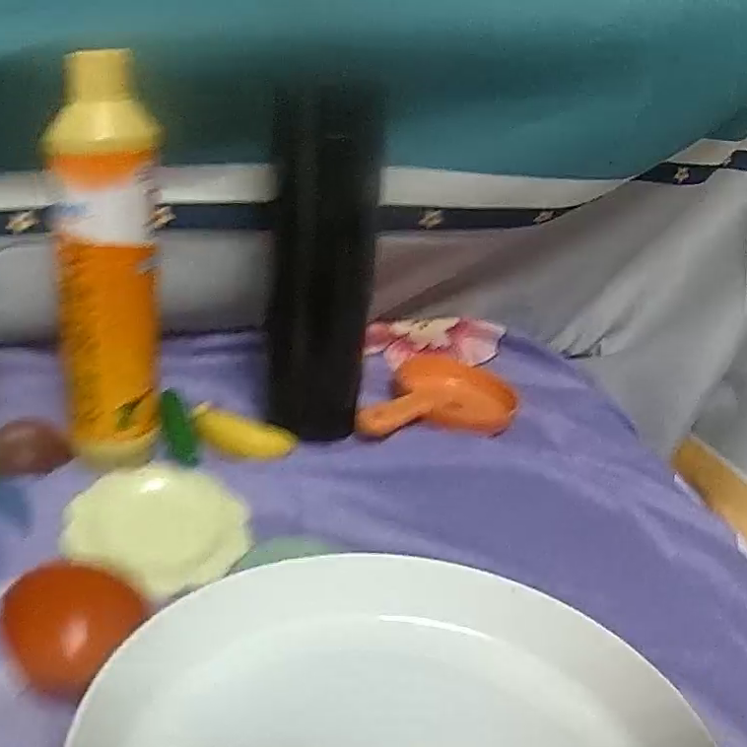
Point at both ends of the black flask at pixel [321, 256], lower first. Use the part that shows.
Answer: [309, 442] and [324, 74]
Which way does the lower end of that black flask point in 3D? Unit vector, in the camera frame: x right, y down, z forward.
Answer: x=-0.12, y=0.91, z=0.39
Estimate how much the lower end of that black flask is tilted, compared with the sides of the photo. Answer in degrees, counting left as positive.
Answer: 2
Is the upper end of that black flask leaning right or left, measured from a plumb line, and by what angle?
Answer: 3 degrees left
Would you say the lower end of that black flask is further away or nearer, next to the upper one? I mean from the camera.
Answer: further away
